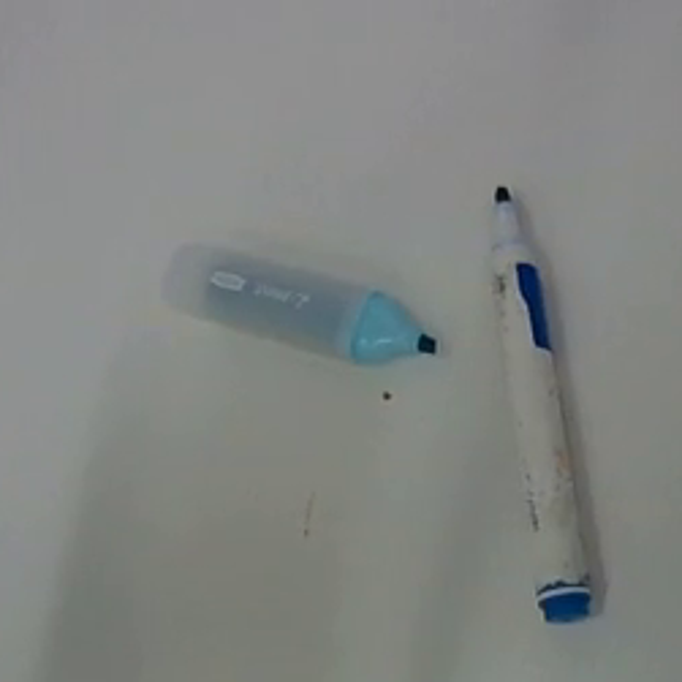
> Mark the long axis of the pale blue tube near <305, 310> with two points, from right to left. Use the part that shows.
<437, 345> and <165, 272>
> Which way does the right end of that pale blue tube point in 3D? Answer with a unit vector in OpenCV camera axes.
(0.80, 0.20, -0.57)
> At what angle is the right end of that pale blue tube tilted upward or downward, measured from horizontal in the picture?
15 deg down
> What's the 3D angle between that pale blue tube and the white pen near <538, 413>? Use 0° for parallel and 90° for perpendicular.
59 deg
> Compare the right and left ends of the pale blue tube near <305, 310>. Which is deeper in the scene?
left
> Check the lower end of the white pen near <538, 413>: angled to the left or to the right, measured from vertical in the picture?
right
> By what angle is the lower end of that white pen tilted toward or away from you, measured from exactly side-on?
24 deg toward
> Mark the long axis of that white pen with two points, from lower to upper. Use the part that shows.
<571, 621> and <502, 188>
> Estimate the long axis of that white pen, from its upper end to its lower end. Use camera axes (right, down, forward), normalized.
(0.09, 0.88, -0.47)
